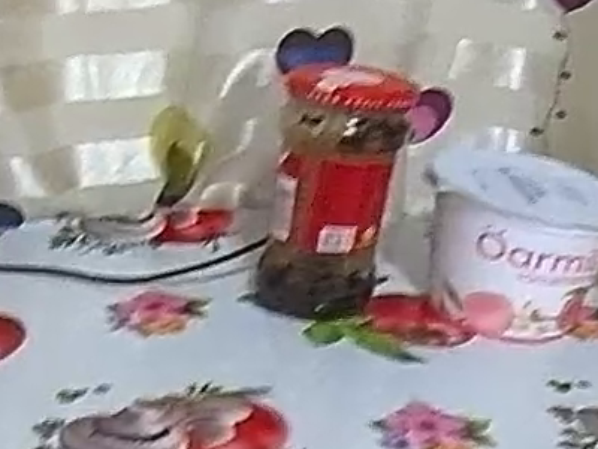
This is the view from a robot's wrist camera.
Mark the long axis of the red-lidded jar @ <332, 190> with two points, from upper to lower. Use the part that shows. <353, 65> and <315, 318>
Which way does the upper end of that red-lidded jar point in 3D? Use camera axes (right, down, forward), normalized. x=0.08, y=-0.91, z=-0.40
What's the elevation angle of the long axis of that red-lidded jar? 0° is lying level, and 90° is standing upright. 87°
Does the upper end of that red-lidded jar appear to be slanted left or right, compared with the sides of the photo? right
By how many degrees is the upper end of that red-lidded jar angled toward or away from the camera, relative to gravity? toward by 3°
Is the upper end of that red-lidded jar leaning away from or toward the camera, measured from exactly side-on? toward
